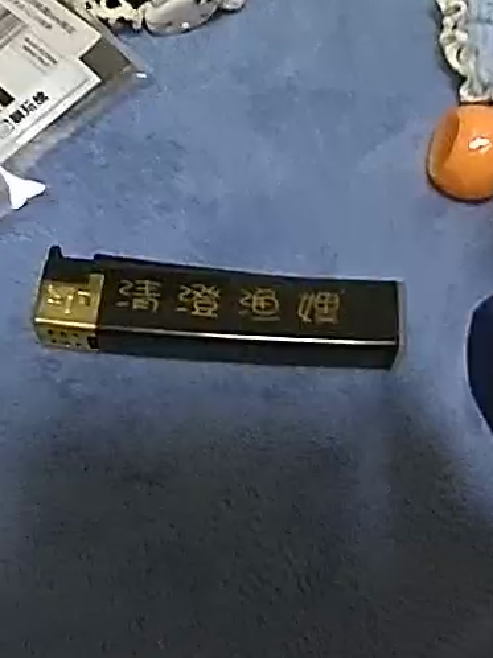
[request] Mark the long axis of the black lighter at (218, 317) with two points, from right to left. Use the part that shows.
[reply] (404, 326) and (32, 300)
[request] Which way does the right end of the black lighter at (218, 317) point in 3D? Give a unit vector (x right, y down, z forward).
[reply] [1.00, 0.07, 0.01]
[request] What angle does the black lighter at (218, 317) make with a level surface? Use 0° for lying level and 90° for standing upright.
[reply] 5°
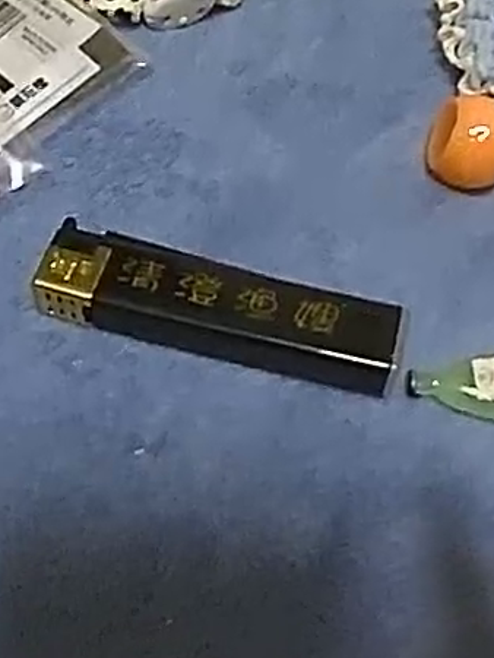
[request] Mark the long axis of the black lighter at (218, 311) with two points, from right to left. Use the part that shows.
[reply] (401, 355) and (37, 261)
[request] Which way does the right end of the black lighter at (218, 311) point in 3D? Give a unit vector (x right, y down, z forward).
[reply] [0.96, 0.25, -0.10]
